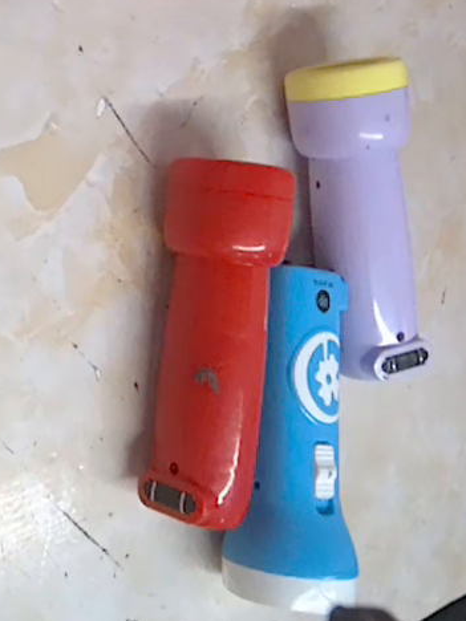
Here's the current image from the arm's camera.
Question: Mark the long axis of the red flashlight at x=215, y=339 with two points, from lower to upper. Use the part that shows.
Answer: x=197, y=526 and x=233, y=161

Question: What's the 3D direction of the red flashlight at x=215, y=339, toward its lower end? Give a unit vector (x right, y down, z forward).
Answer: [-0.12, 0.99, 0.08]

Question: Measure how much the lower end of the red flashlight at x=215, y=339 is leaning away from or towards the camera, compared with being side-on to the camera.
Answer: 6 deg away.

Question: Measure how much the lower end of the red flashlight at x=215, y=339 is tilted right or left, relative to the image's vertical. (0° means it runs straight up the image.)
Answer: 6 deg left.

